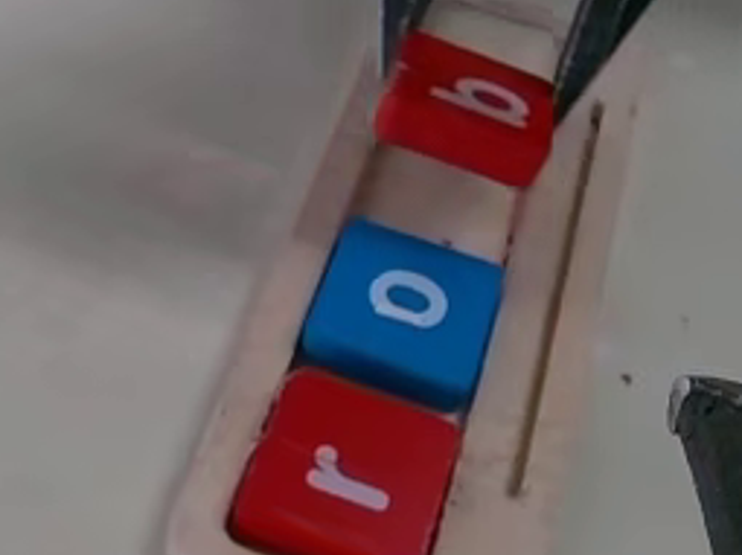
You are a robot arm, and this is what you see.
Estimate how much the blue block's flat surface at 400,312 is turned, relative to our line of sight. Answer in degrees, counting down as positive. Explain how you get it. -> Normal (right, down, forward): (0.19, -0.61, -0.77)
Result: -37
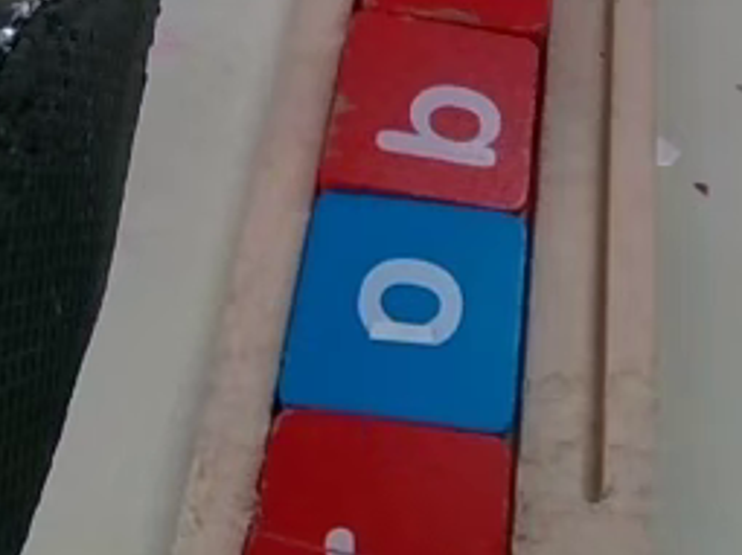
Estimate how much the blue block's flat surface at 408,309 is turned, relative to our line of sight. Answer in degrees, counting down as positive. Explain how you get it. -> Normal (right, down, forward): (0.04, -0.40, -0.92)
Result: -22
